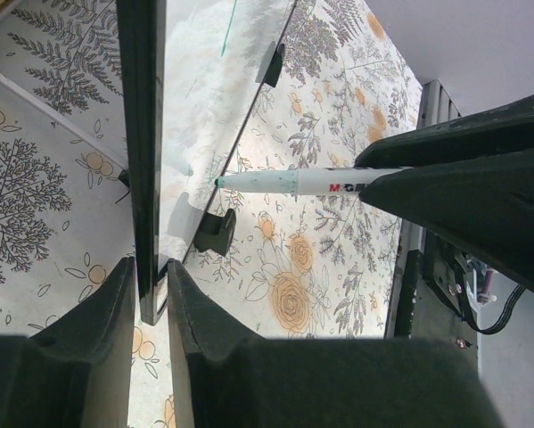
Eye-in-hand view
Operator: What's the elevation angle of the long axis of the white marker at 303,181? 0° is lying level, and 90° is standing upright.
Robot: 58°
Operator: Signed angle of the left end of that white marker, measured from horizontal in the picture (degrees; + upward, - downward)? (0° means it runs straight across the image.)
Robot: -2
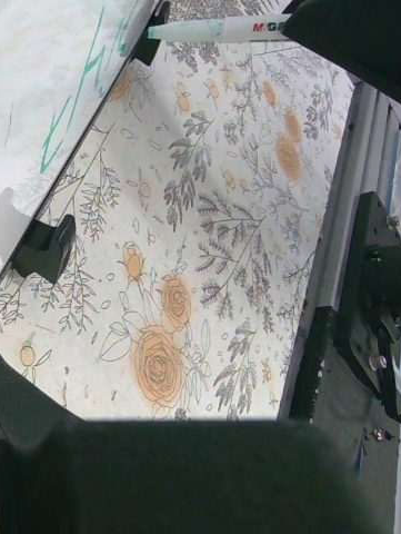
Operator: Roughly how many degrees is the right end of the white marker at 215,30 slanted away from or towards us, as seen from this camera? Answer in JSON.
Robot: {"direction": "towards", "degrees": 4}
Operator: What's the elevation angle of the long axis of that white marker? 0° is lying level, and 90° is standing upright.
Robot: 53°
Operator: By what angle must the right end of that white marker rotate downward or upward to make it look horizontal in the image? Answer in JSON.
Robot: {"turn": "down", "degrees": 2}
